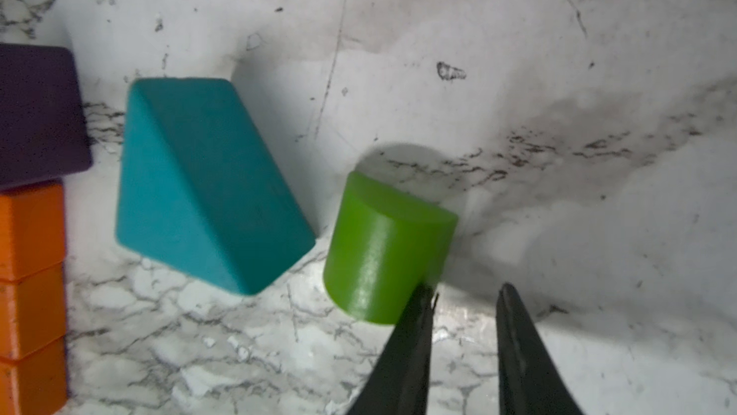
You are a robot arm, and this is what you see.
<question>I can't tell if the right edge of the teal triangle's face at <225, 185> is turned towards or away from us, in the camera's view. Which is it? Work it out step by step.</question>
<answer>Normal (right, down, forward): (0.74, -0.36, -0.57)
Result: Away.</answer>
